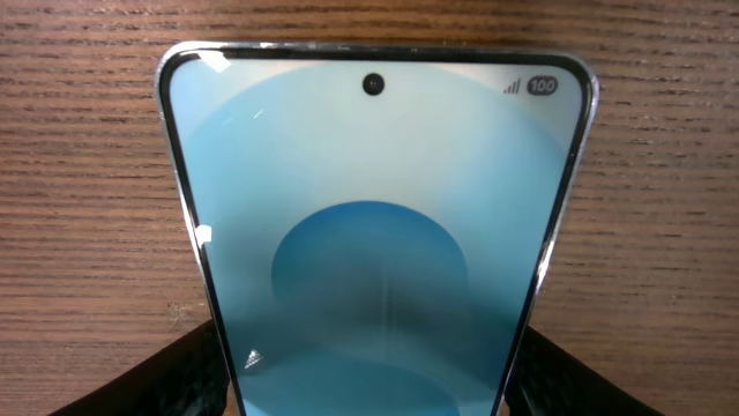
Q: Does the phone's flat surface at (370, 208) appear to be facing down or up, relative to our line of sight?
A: Down
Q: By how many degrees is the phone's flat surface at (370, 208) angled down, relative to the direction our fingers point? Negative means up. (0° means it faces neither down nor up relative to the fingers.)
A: 2
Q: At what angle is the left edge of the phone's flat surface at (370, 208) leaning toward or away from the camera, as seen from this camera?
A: 2° away from the camera
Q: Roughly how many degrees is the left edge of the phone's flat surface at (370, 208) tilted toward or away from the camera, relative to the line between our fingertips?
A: 1° away from the camera
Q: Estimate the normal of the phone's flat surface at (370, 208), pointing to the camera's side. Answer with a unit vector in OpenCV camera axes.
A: [-0.03, 0.46, -0.89]
